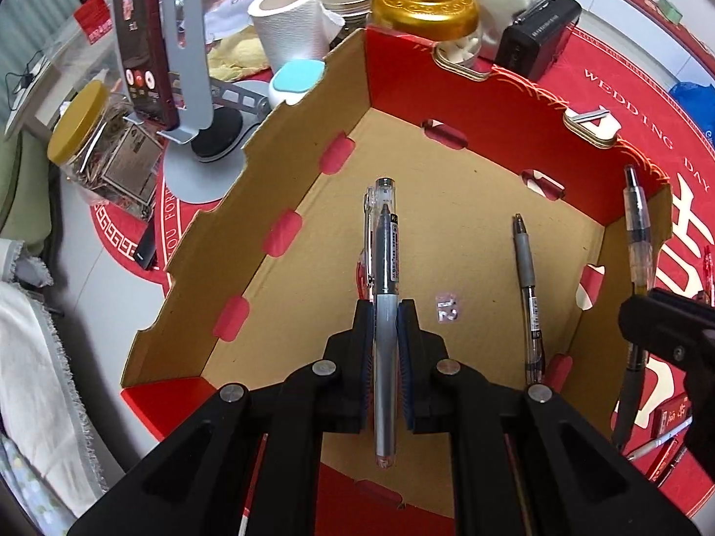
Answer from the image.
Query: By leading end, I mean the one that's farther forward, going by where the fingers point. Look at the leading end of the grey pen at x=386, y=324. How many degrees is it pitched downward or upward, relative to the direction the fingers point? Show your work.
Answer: Ends: upper x=386, y=178; lower x=385, y=468
Axis, lower to upper (right, down, forward): (0.03, -0.98, 0.21)
Fingers: (0.07, -0.38, 0.92)
Result: Upward by 56 deg
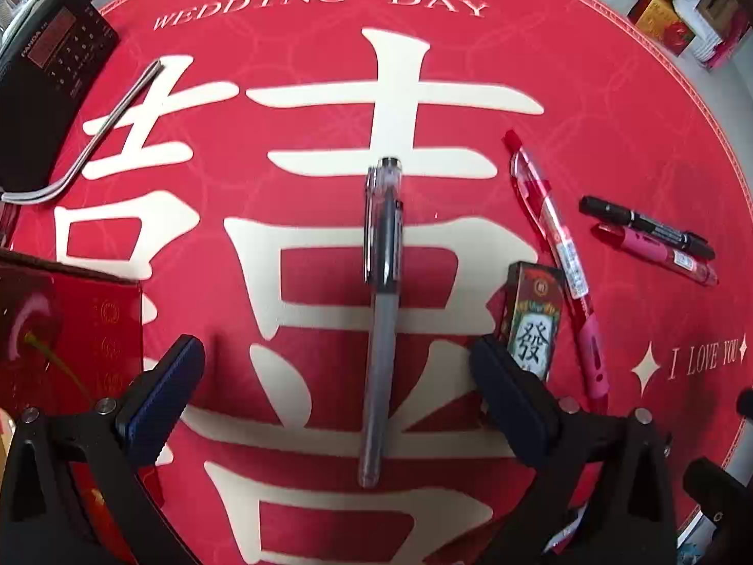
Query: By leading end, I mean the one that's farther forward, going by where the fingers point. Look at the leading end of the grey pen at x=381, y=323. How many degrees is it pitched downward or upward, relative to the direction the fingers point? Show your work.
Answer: Ends: upper x=384, y=157; lower x=369, y=487
Axis, lower to upper (right, down, forward): (0.03, -1.00, 0.05)
Fingers: (-0.13, -0.37, 0.92)
Result: Upward by 65 deg
